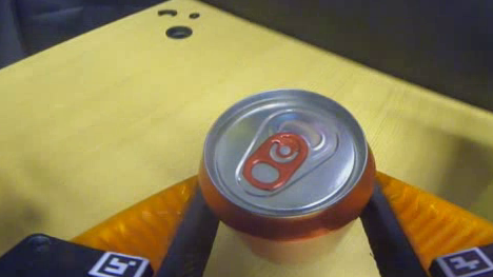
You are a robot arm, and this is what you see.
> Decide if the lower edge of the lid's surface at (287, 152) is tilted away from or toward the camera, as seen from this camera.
toward the camera
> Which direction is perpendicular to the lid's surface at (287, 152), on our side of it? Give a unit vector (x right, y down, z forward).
(-0.16, -0.45, -0.88)
